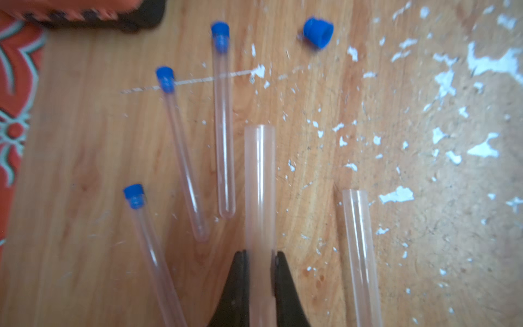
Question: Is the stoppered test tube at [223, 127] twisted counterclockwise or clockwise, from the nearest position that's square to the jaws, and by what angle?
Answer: 4° CCW

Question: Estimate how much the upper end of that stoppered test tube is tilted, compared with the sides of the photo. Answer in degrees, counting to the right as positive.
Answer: -2

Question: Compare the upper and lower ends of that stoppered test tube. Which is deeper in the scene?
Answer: upper

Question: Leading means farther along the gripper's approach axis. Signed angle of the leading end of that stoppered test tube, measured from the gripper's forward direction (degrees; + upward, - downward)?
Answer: 57

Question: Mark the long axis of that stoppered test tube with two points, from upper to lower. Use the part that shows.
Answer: [220, 21] and [227, 218]

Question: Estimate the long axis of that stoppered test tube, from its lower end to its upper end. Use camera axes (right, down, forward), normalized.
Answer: [-0.06, -0.99, 0.08]

